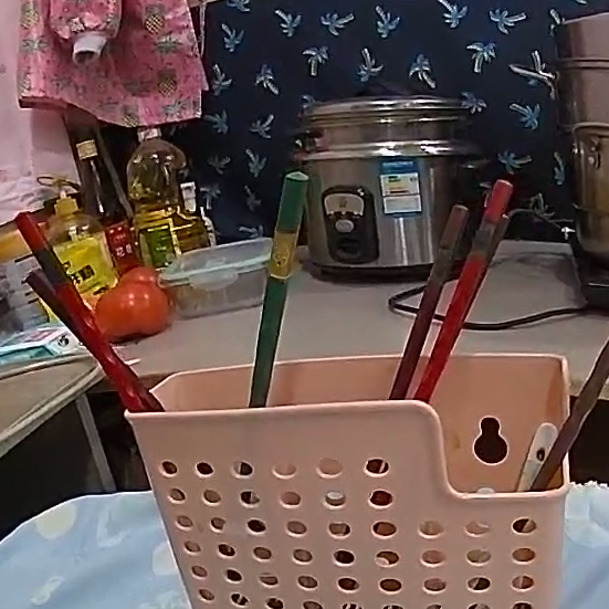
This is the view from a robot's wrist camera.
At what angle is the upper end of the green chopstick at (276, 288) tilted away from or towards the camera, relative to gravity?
Towards by 11 degrees.
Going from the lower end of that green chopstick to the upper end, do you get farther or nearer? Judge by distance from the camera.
Nearer.
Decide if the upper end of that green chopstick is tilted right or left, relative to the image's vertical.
Right.
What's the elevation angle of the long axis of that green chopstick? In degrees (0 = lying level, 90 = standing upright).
69 degrees.
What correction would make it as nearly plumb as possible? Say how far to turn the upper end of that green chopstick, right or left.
Turn it left by 18 degrees.
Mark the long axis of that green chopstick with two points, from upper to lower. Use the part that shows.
(298, 171) and (257, 407)
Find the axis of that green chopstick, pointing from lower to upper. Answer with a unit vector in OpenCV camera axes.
[0.17, -0.91, -0.39]
